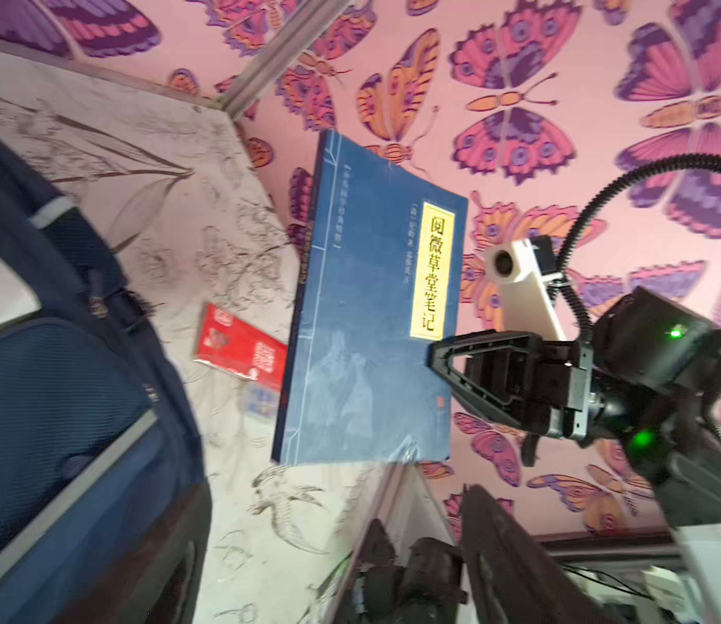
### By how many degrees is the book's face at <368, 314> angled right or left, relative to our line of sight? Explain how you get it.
Normal (right, down, forward): x=0.57, y=-0.01, z=-0.82
Result: Right by 36°

